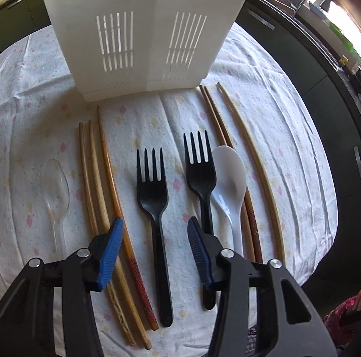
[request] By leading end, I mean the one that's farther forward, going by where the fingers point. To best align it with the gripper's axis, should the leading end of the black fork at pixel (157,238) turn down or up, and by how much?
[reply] turn it 63° down
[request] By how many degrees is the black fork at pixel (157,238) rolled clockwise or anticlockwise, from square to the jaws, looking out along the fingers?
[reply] 7° anticlockwise
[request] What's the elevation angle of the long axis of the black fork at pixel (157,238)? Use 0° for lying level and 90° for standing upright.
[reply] 0°
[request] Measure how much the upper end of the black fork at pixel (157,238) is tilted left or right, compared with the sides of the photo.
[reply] 6° left
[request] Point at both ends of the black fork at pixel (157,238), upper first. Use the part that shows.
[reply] (147,148) and (167,327)
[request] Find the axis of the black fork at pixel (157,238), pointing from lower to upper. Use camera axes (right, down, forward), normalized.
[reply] [-0.14, -0.97, 0.18]
